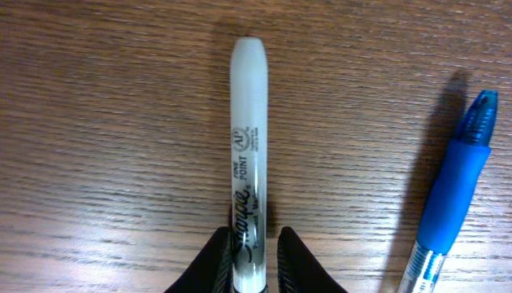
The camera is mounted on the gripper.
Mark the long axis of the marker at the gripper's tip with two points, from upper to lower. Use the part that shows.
(249, 37) and (249, 292)
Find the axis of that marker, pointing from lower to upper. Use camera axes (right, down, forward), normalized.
x=0.01, y=-0.96, z=-0.27
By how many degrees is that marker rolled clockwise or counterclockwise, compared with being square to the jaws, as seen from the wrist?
0°.
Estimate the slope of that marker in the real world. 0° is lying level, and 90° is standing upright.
2°.
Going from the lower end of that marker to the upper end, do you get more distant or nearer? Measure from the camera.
Nearer.
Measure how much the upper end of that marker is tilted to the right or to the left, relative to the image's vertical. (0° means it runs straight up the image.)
0°.
